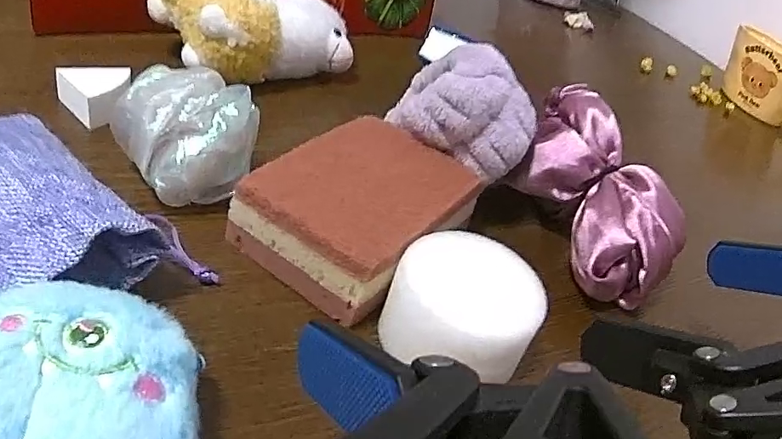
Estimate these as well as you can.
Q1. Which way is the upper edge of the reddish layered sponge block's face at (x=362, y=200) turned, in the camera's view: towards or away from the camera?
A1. Away from the camera

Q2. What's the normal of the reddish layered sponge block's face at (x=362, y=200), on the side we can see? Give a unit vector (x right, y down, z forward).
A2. x=0.25, y=-0.78, z=-0.57

